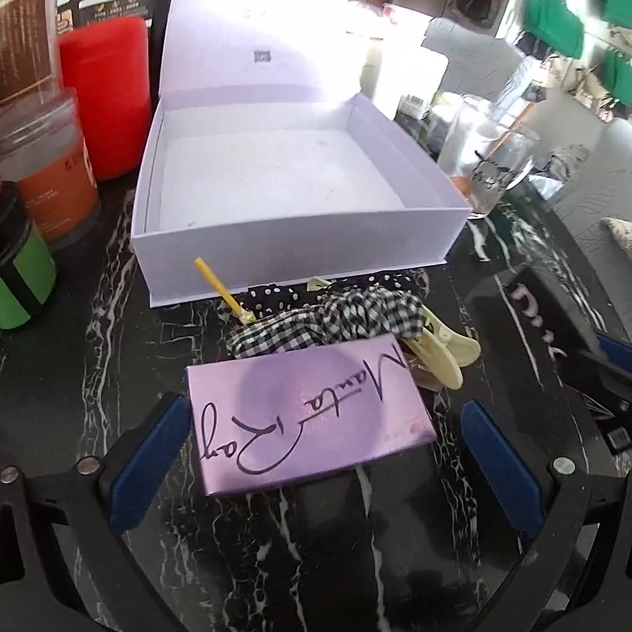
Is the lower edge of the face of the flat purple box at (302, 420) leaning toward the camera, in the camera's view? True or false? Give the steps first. Normal (right, down, forward): (0.15, -0.51, -0.85)
Result: True
